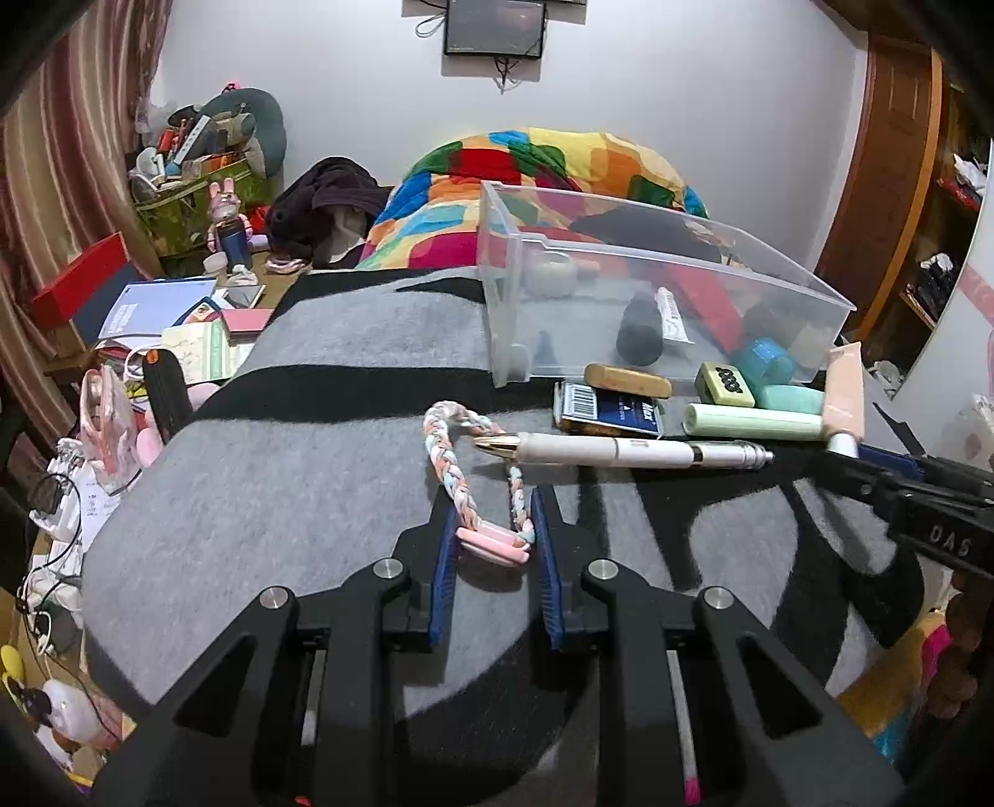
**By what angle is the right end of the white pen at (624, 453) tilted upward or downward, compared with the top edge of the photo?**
2 degrees downward

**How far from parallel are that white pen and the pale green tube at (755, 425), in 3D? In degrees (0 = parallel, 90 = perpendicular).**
4 degrees

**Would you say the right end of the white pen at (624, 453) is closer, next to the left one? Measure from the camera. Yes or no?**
no

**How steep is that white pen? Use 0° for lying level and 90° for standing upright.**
2 degrees

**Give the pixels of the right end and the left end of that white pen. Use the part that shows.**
(773, 456) and (473, 445)

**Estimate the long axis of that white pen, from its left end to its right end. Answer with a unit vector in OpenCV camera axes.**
x=0.99, y=0.07, z=0.08

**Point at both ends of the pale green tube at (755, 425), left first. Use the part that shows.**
(683, 419) and (825, 430)

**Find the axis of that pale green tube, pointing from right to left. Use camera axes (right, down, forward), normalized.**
x=-1.00, y=-0.08, z=0.00

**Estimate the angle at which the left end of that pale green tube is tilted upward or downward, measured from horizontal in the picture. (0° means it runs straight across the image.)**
4 degrees upward

